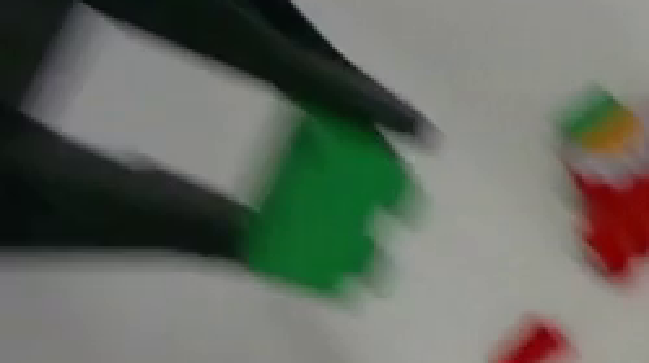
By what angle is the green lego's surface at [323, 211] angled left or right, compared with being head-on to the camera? left by 1 deg
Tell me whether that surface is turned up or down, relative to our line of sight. down
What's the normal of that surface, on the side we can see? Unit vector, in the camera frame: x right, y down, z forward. (-0.02, 0.17, -0.99)
